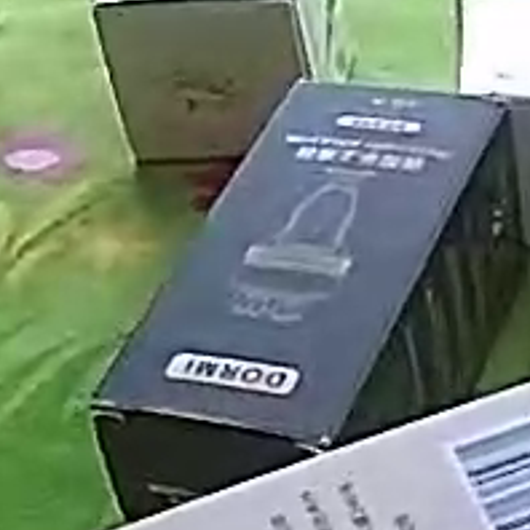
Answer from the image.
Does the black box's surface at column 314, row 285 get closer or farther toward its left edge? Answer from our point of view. Farther
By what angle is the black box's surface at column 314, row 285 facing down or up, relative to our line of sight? 49° up
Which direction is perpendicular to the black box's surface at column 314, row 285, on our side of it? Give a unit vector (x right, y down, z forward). [-0.19, -0.76, -0.63]
